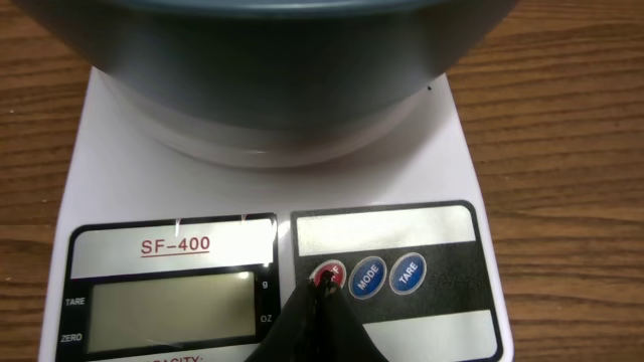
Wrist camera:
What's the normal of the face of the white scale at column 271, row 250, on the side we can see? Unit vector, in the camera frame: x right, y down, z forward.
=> (0.08, -0.30, -0.95)
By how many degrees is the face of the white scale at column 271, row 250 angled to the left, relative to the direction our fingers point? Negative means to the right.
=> -6
